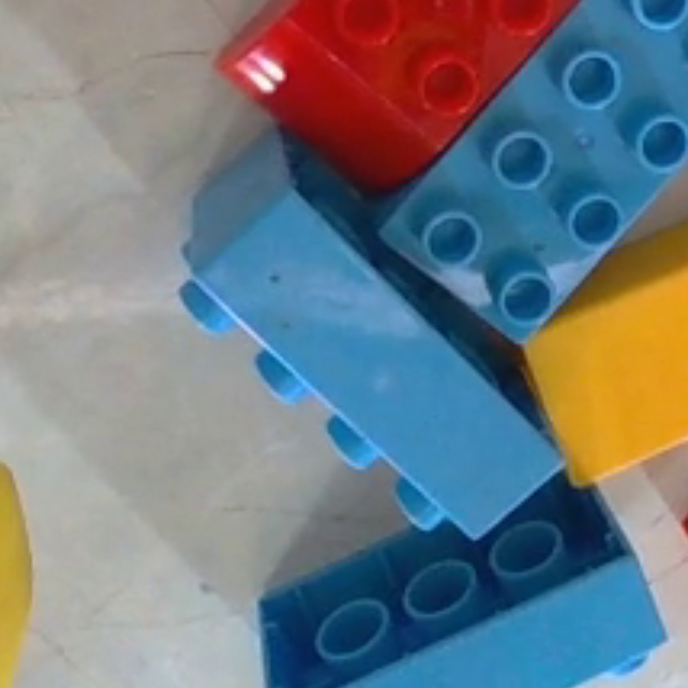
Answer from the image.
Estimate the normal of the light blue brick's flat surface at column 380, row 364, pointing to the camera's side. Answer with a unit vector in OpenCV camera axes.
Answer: x=0.12, y=0.44, z=-0.89
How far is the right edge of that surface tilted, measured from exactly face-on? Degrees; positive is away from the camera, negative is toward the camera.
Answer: 9
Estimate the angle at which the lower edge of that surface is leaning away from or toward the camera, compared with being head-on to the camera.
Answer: away from the camera by 27 degrees
